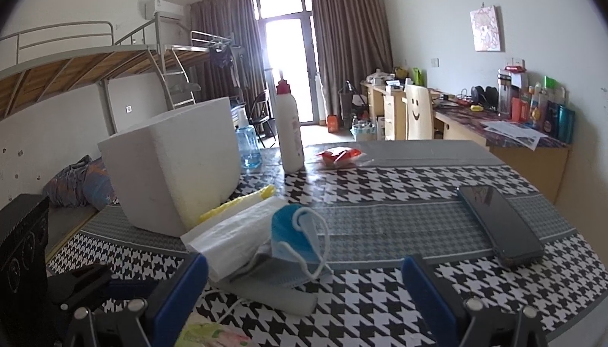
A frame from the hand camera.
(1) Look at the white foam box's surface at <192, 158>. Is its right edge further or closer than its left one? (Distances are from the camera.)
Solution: Further.
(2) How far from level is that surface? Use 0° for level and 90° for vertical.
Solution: 89 degrees.
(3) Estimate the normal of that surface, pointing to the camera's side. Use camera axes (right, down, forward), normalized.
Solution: (0.97, 0.01, -0.26)
